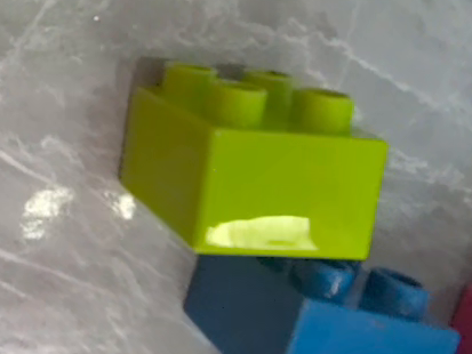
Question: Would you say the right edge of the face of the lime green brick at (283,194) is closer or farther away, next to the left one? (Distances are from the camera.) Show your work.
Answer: Normal (right, down, forward): x=0.49, y=0.28, z=-0.83
Result: Farther away.

